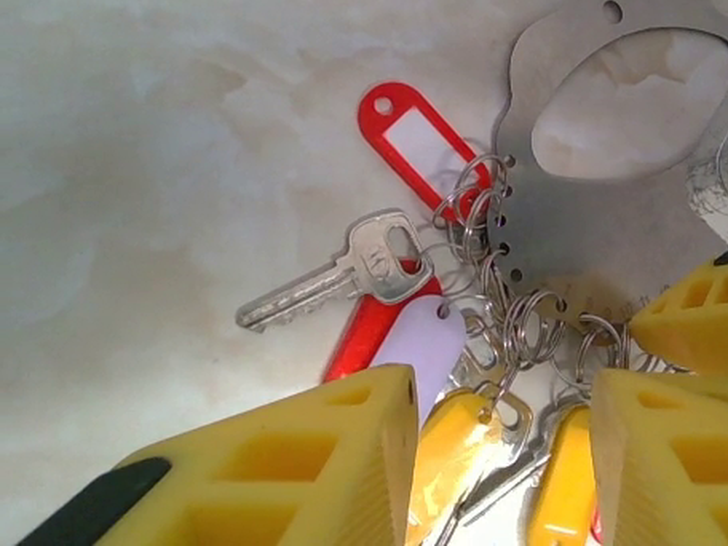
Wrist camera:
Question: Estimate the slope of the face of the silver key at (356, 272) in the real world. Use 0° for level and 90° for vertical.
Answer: 1°

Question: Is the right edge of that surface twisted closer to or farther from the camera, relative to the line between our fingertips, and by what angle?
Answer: farther from the camera by 28°

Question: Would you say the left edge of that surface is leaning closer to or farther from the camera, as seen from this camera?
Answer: closer to the camera

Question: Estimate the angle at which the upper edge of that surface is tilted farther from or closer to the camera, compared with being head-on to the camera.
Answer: farther from the camera by 1°

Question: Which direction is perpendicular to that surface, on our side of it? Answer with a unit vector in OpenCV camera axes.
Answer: [0.27, -0.01, -0.96]

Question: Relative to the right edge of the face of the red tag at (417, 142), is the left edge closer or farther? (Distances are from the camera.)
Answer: closer

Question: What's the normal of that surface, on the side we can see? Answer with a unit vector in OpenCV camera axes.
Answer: [0.28, 0.00, -0.96]

